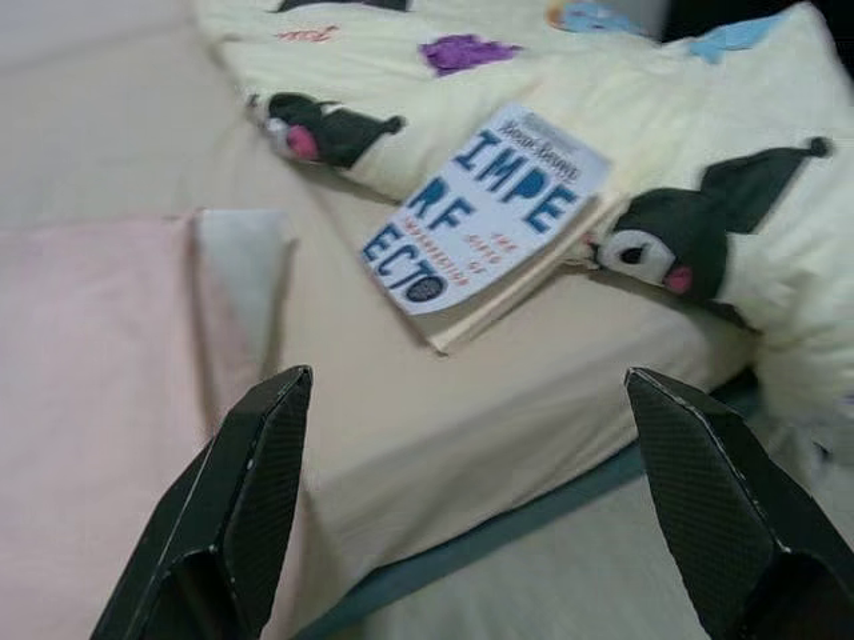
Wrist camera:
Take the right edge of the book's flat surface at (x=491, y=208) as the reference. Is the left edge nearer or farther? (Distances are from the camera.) farther
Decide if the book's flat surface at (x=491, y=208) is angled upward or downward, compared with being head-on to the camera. upward
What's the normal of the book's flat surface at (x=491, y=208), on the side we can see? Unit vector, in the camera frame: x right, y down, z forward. [-0.49, -0.42, -0.76]
